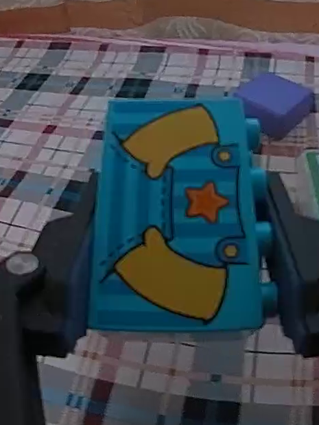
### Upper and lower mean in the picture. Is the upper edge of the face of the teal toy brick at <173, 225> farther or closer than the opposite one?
farther

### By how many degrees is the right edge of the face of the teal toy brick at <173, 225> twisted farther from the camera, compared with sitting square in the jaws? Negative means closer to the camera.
-1

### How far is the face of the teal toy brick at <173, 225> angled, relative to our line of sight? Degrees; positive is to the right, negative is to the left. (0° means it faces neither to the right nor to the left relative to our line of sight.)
-2

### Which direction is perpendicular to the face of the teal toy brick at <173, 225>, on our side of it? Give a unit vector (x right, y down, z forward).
(-0.06, -0.38, -0.92)

